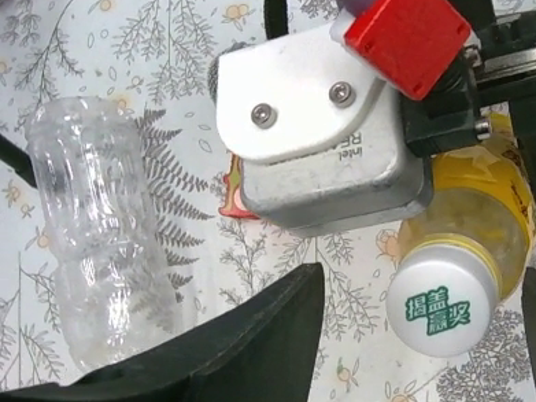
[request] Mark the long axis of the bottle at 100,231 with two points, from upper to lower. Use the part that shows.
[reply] 75,97 and 125,360
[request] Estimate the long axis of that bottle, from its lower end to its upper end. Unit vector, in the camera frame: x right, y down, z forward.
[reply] [-0.20, -0.97, 0.16]
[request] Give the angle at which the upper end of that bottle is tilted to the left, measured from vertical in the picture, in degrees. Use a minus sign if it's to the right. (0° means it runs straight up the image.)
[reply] 11
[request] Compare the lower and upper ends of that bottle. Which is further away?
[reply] the upper end
